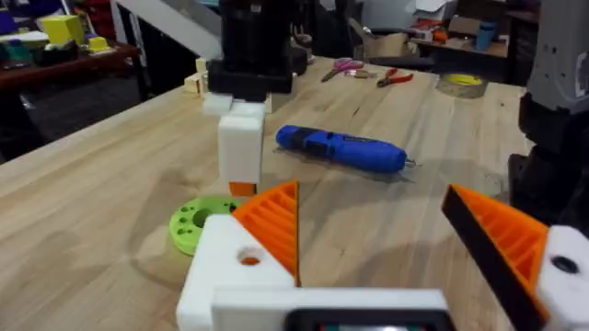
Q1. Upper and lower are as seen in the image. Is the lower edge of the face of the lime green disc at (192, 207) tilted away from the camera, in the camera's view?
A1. no

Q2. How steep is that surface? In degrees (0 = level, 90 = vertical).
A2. 1°

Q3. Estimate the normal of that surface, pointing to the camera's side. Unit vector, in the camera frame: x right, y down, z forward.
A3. x=0.03, y=-0.84, z=-0.55

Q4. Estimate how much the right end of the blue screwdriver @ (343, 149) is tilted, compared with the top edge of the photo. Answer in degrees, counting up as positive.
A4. -14

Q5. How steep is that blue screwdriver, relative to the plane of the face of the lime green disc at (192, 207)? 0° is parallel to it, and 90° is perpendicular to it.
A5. 2°

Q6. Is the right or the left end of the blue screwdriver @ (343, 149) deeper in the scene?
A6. the left end

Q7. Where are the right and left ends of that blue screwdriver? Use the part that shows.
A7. (414, 167) and (276, 133)

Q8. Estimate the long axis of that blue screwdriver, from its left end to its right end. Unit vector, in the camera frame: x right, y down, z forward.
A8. x=0.88, y=0.25, z=-0.41

